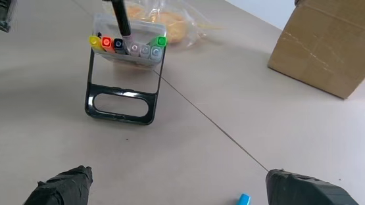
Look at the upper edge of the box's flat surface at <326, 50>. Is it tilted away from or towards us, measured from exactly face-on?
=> Towards
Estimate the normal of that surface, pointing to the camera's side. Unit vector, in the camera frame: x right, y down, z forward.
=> [-0.47, 0.40, -0.78]
